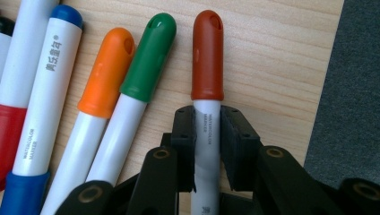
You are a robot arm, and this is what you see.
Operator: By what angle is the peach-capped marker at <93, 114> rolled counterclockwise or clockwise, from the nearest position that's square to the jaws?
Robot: CW by 21 degrees
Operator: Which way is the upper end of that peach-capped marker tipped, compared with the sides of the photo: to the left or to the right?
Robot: right
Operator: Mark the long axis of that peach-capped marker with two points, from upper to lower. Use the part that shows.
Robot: <124, 29> and <56, 214>
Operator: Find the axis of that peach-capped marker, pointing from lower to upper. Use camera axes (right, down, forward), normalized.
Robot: [0.35, -0.94, -0.02]
